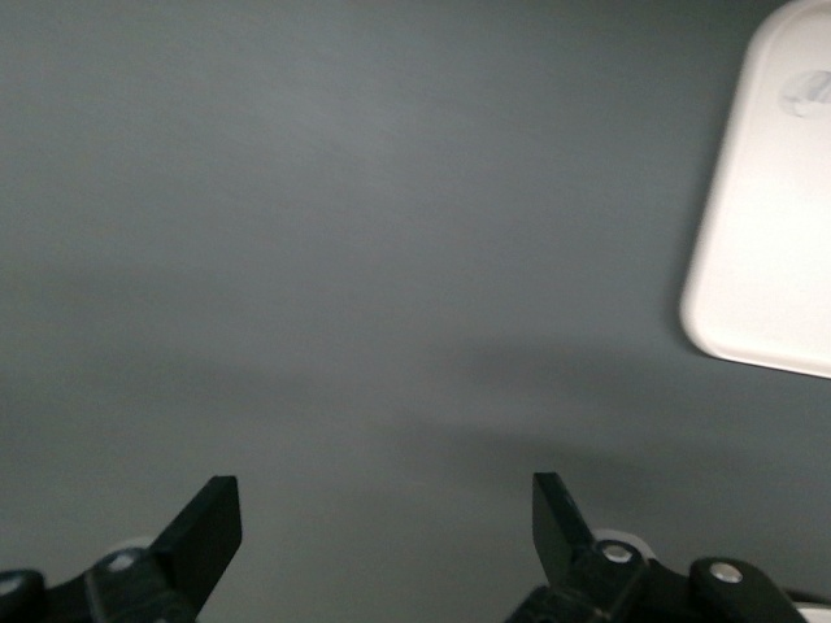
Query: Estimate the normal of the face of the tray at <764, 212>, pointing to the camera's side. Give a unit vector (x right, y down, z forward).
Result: [-0.12, 0.15, -0.98]
